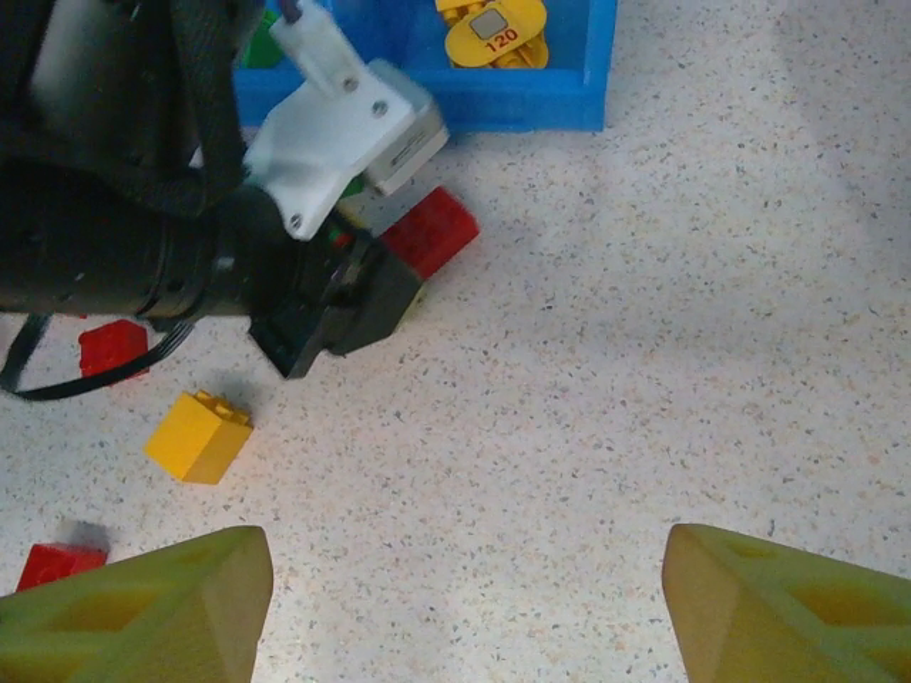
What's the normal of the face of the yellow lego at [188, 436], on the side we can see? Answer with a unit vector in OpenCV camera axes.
[-0.20, -0.30, -0.93]
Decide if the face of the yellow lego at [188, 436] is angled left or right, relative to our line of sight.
Left
